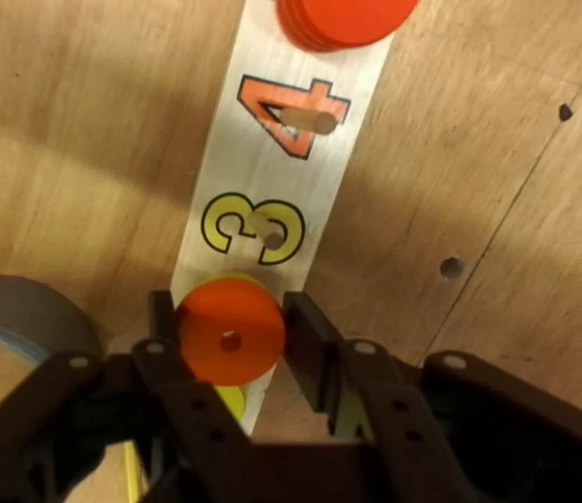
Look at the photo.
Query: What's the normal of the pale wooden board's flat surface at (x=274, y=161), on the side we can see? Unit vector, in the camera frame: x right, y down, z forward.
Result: [0.23, 0.32, -0.92]
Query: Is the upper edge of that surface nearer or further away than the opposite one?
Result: nearer
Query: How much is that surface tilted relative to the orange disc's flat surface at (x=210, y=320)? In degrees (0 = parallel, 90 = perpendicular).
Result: 7°
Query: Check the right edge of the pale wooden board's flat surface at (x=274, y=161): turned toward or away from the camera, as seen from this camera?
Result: away
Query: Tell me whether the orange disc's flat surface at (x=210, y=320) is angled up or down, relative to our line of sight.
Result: down
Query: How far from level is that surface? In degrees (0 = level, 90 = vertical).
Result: 7°
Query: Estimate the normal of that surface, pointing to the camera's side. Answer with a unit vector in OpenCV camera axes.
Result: [0.27, 0.21, -0.94]
